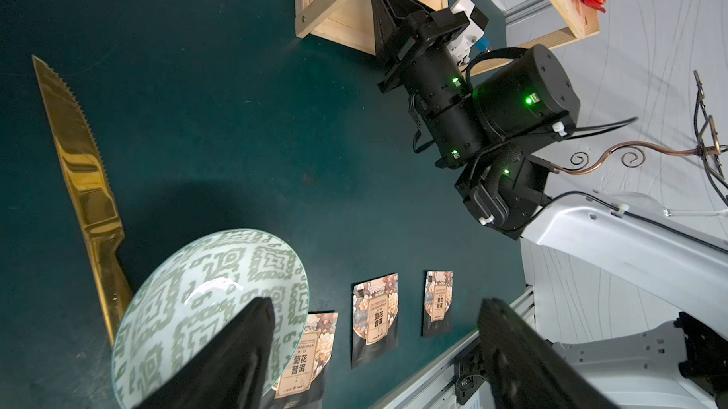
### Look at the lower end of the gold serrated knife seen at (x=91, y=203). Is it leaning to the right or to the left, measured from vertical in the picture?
to the right

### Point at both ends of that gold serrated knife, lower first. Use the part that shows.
(x=127, y=339) and (x=54, y=56)

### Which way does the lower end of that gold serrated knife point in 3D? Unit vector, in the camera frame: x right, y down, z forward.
[0.22, 0.96, 0.18]

